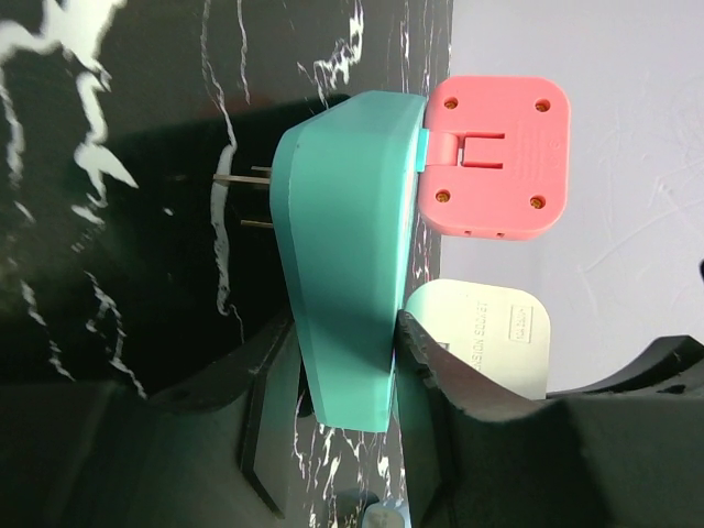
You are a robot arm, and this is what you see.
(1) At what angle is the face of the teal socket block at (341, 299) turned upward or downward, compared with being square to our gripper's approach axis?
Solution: 5° up.
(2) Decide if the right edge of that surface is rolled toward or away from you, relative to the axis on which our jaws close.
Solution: Toward.
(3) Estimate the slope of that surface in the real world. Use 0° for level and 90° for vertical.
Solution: 80°.
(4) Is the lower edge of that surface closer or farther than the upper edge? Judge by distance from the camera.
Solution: Farther.
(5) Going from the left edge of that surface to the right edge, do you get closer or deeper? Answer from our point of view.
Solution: Closer.
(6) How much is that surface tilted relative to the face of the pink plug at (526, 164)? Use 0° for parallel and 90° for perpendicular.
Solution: 52°.
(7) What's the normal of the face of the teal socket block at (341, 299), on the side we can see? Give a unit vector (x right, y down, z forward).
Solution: [-0.15, 0.69, -0.71]
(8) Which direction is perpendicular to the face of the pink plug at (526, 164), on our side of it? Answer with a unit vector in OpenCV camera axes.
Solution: [-0.16, -0.15, -0.98]
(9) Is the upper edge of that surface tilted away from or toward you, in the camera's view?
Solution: Away.
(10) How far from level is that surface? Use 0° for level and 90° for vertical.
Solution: 78°.
